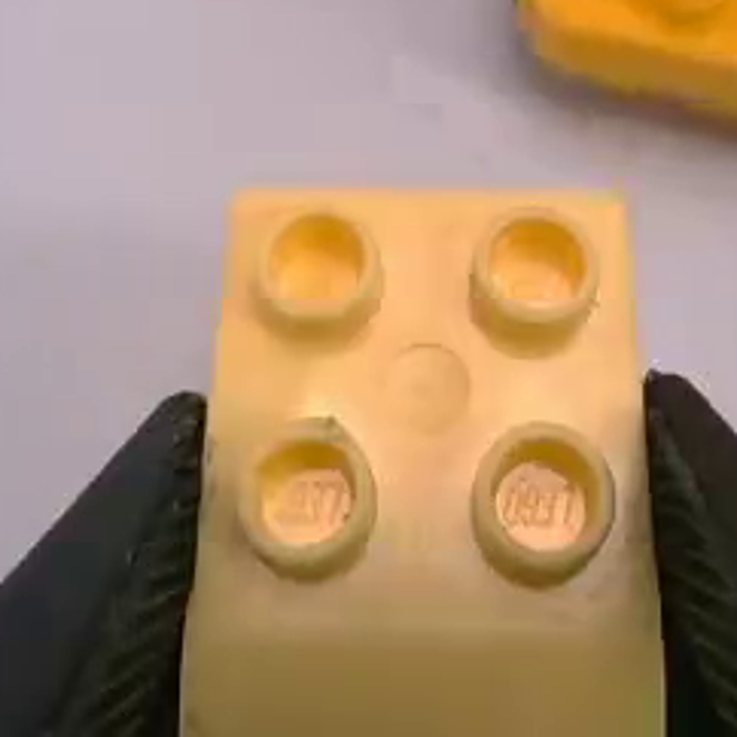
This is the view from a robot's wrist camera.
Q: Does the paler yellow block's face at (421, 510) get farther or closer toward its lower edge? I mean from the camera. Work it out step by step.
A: Normal (right, down, forward): x=-0.04, y=-0.25, z=-0.97
Result: closer
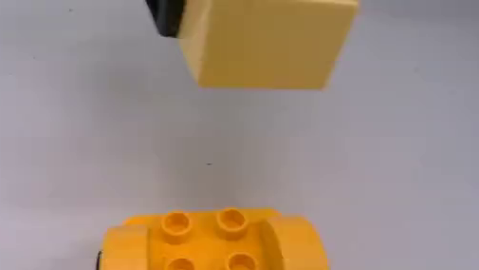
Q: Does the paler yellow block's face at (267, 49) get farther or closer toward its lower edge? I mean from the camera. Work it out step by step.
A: Normal (right, down, forward): x=0.20, y=0.58, z=-0.79
Result: farther
